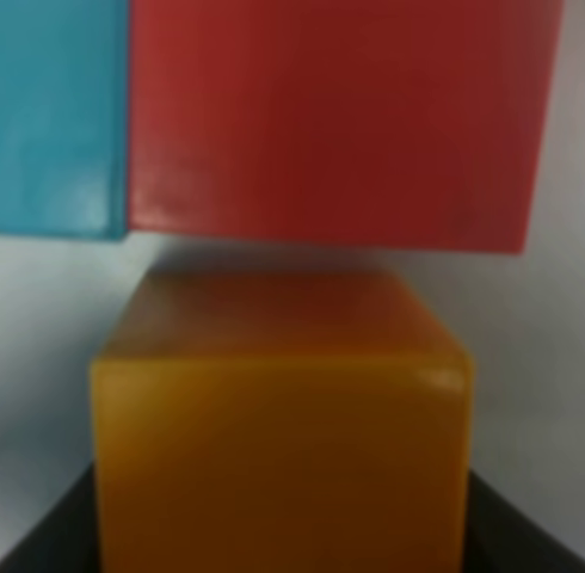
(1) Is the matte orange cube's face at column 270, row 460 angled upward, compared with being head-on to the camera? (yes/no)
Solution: no
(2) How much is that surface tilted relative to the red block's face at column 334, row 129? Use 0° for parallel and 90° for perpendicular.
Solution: 8 deg
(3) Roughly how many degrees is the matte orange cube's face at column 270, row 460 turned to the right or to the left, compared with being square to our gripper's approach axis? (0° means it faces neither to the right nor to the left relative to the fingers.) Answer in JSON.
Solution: {"direction": "left", "degrees": 3}
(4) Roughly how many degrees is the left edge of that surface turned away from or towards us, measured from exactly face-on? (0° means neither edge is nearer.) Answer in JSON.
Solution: {"direction": "towards", "degrees": 2}
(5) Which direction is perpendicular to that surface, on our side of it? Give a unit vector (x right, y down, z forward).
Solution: x=0.06, y=0.34, z=-0.94
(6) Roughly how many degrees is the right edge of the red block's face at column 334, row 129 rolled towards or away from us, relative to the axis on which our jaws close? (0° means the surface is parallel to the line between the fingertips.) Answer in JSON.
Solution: {"direction": "towards", "degrees": 2}
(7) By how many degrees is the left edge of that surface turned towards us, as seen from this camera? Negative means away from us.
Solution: 8
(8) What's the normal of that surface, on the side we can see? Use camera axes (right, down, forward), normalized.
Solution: x=0.08, y=0.20, z=-0.98
